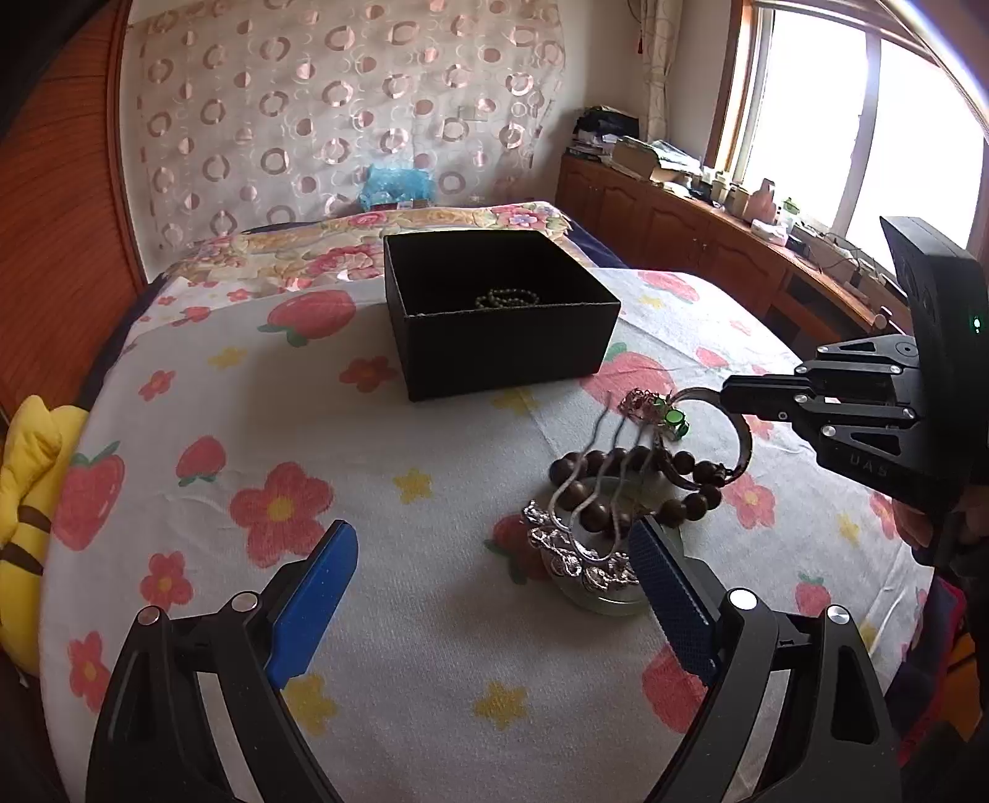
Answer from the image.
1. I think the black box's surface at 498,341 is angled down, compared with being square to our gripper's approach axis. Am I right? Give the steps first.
Normal (right, down, forward): (0.32, 0.68, -0.66)
Fingers: (-0.01, -0.22, 0.98)
Result: Yes
